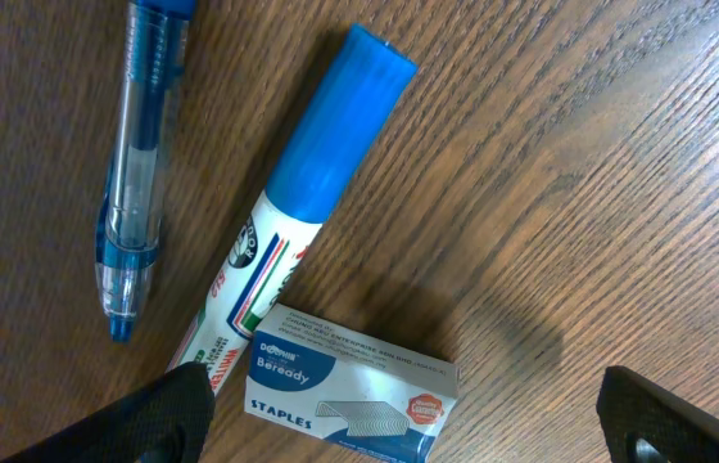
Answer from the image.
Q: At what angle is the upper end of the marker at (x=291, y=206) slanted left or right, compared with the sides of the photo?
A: 30° right.
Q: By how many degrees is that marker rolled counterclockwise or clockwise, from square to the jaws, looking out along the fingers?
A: 33° clockwise.
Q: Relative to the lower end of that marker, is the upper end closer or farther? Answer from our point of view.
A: Closer.
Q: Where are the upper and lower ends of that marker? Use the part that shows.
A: (x=386, y=42) and (x=190, y=383)
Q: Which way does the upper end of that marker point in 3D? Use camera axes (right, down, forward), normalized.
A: [0.50, -0.76, -0.42]
